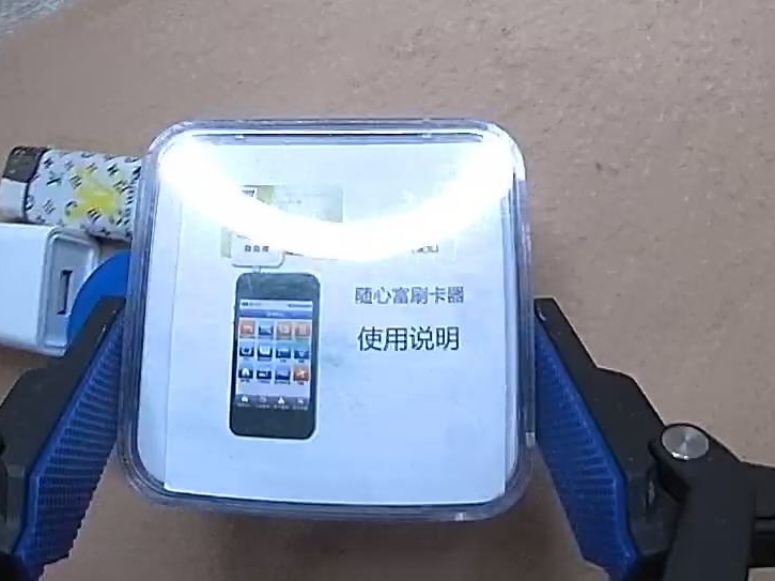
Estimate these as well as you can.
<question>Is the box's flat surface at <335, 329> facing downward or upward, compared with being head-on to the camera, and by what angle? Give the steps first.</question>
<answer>Normal (right, down, forward): x=-0.03, y=-0.10, z=-0.99
Result: 2 degrees up</answer>
